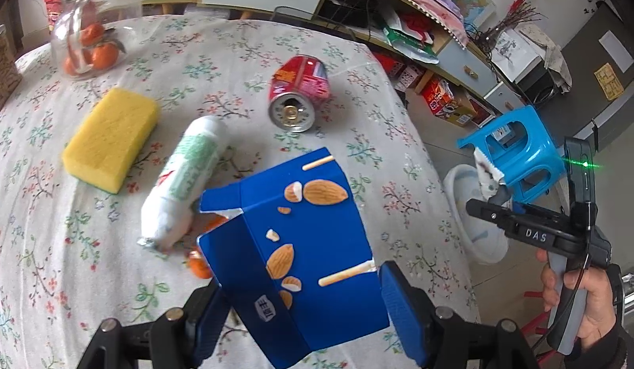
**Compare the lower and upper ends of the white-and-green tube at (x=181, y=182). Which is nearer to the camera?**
Lower

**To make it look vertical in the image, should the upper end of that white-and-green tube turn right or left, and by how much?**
Turn it 26° left

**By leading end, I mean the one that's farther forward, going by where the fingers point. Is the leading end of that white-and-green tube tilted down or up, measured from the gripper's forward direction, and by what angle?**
47° up

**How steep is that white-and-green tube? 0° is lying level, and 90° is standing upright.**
2°

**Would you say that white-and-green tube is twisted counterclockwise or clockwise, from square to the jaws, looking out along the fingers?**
Clockwise

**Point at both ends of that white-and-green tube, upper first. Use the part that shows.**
(x=217, y=117) and (x=151, y=250)

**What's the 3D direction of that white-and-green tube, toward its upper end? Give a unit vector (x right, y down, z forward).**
[0.20, -0.83, 0.52]

